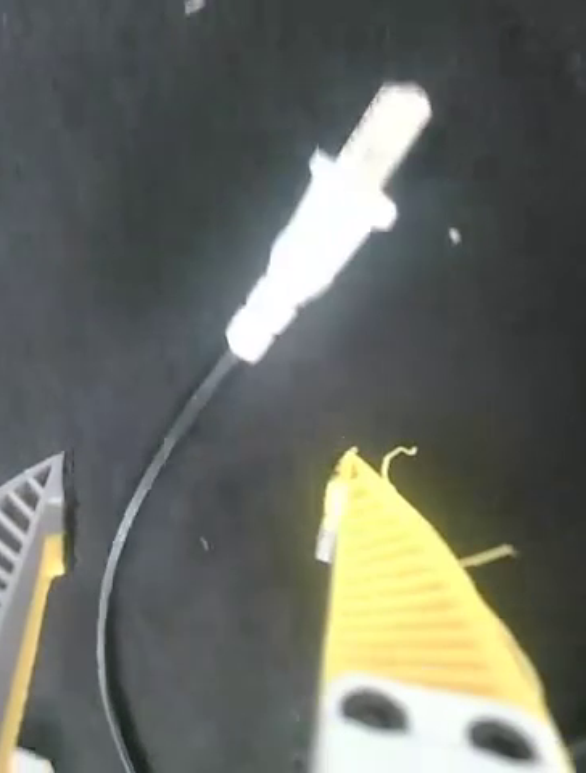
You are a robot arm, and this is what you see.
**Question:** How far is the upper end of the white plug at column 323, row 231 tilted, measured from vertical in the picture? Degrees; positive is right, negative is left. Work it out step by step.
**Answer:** Ends: upper column 419, row 87; lower column 238, row 357
Result: 34

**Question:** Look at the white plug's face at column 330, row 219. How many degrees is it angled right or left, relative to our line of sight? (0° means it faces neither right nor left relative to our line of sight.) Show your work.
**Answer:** Normal (right, down, forward): [0.16, 0.28, -0.95]
Result: right by 12°

